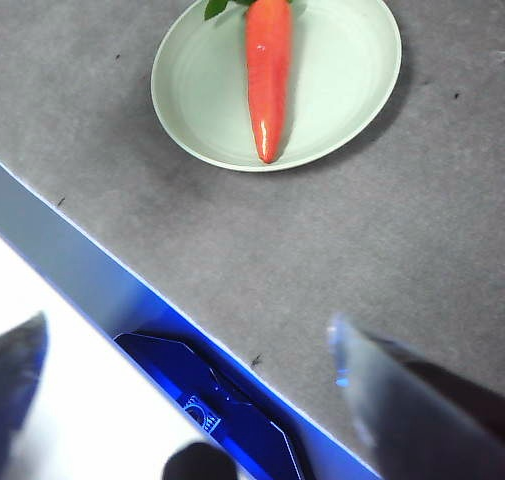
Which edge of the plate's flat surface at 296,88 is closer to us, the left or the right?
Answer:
The right edge
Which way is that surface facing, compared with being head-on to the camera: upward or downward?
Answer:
Upward
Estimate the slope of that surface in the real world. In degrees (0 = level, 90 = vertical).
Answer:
3 degrees
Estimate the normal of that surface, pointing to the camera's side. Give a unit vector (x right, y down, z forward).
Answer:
x=-0.18, y=-0.34, z=-0.92
